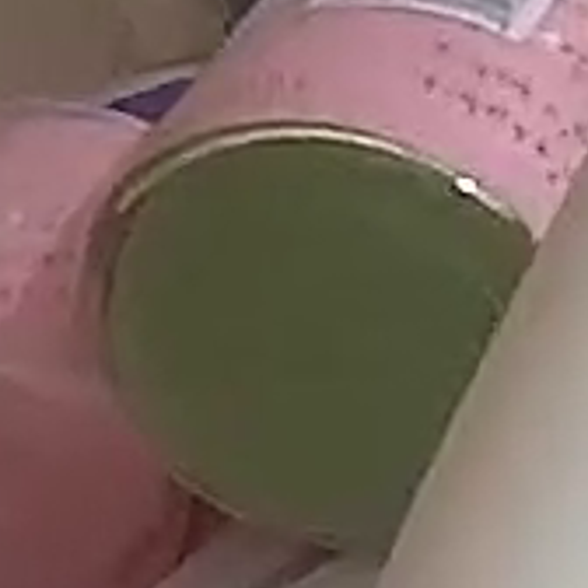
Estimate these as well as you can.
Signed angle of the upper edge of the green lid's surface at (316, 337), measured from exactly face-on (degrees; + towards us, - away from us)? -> 33
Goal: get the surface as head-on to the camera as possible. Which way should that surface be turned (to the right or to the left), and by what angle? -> turn it 24 degrees right
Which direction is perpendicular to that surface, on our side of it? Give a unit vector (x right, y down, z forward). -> (-0.36, 0.50, -0.79)
